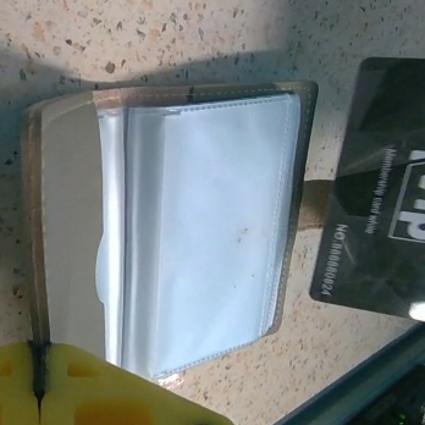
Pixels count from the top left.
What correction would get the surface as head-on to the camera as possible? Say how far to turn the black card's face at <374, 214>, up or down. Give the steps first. Normal (right, down, forward): (-0.26, 0.24, -0.94)
Result: Turn it 14° up
